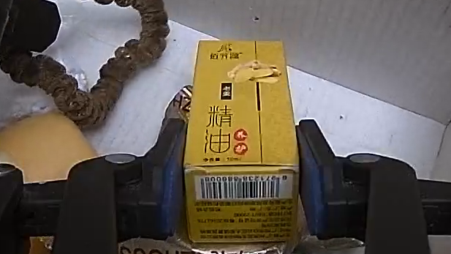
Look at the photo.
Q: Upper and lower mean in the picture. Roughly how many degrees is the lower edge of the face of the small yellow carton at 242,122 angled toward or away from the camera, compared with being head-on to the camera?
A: 48° toward the camera
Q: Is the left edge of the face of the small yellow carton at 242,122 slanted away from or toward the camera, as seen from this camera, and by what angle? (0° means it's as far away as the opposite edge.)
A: 2° away from the camera
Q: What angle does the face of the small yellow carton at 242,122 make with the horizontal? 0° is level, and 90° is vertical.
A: 26°
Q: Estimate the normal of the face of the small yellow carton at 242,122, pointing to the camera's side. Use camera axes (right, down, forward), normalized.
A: [-0.04, -0.74, -0.67]
